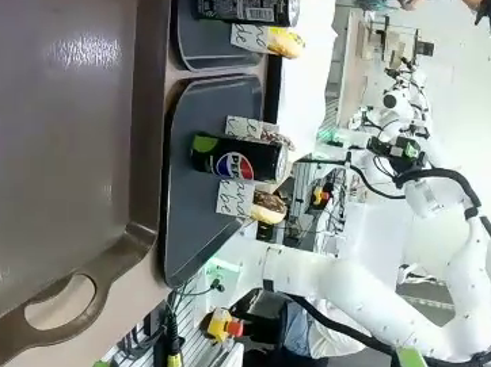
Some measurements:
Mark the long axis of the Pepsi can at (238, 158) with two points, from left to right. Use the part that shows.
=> (191, 150) and (285, 167)
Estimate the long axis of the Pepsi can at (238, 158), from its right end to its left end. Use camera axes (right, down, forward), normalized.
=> (-0.89, -0.18, 0.42)
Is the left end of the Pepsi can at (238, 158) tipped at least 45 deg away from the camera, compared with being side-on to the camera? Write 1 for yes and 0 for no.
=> 0
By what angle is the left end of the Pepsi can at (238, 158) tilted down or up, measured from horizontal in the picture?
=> up by 10 deg
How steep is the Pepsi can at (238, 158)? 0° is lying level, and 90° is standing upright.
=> 81 deg
